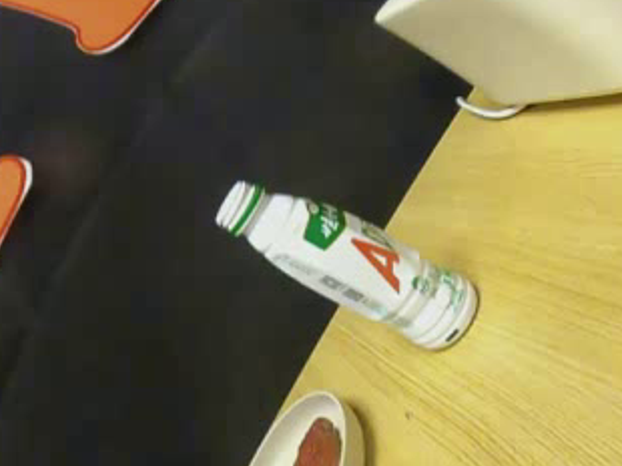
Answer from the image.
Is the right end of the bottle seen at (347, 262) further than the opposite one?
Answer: yes
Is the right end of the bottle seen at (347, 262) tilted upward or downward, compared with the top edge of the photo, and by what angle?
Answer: 28° down
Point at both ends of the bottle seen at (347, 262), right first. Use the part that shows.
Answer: (468, 330) and (222, 199)
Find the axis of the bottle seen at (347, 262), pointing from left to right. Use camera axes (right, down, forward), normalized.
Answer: x=0.85, y=0.51, z=0.13
